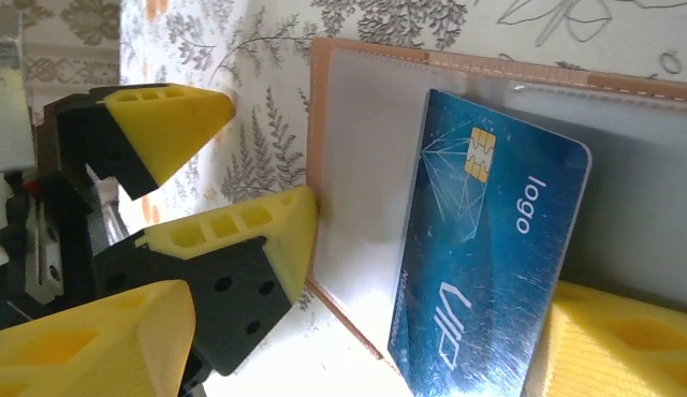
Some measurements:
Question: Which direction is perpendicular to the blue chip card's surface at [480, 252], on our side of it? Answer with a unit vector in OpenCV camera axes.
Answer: (-0.91, 0.06, -0.42)

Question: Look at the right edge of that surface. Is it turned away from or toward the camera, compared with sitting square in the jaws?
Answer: toward

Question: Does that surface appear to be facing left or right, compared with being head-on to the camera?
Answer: left

